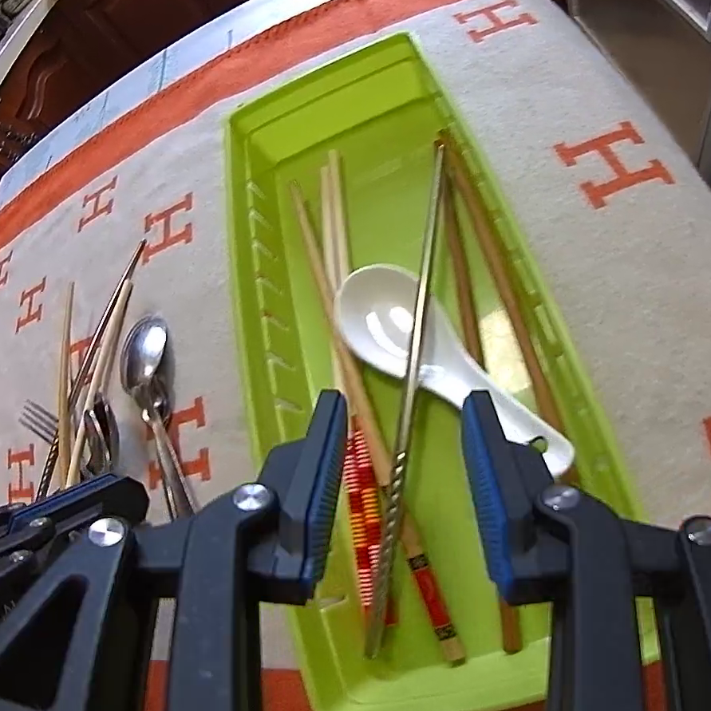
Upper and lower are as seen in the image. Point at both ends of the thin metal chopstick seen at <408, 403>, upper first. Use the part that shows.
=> <442, 144> and <371, 657>
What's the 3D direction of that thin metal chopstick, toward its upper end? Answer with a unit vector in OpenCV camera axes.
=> (0.17, -0.95, 0.26)
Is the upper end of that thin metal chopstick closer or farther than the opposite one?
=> farther
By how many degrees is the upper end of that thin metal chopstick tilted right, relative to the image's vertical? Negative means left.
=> 8
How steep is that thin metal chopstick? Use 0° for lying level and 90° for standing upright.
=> 0 degrees
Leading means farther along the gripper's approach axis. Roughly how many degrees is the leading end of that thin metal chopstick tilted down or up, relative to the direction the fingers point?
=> 50 degrees up
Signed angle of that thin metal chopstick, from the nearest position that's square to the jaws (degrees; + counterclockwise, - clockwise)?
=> -10
